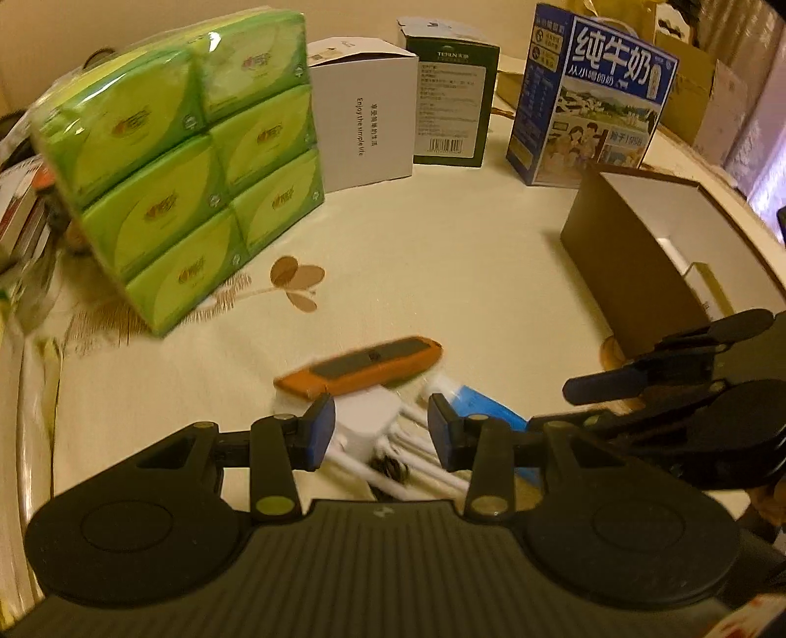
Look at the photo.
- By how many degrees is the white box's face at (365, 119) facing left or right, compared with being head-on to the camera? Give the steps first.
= Normal (right, down, forward): x=0.39, y=0.75, z=-0.54
Result: Right by 21°.
